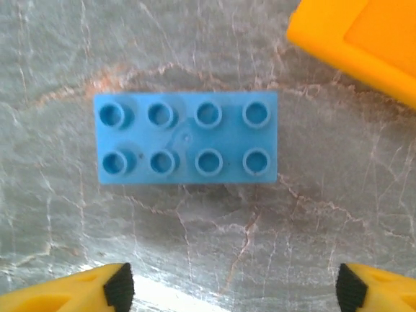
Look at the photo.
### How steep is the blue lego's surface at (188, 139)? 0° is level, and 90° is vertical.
2 degrees.

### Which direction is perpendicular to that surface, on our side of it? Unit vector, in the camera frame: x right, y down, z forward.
x=-0.04, y=0.05, z=-1.00

